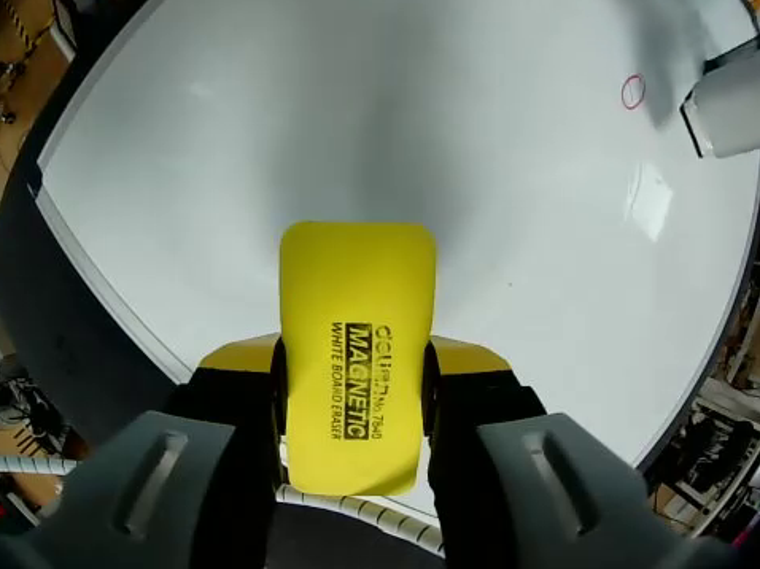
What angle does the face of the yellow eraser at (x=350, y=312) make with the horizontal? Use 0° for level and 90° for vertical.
11°
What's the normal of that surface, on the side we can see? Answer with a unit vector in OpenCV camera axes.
[0.08, 0.00, -1.00]
